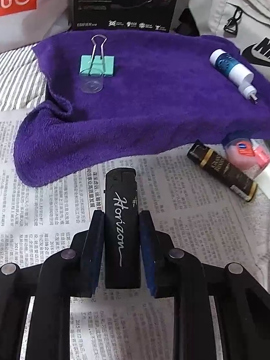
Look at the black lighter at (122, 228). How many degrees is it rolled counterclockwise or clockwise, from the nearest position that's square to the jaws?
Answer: 1° counterclockwise
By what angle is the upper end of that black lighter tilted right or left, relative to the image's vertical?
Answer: 1° left
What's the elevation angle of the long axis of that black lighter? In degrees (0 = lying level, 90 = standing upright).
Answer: 4°
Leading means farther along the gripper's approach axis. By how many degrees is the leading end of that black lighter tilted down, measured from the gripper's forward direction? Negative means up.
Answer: -46
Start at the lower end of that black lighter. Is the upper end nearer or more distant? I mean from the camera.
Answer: More distant
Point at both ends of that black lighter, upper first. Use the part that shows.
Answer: (121, 167) and (123, 288)
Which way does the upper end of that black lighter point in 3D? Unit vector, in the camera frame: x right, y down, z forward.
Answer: (-0.04, -0.91, 0.42)
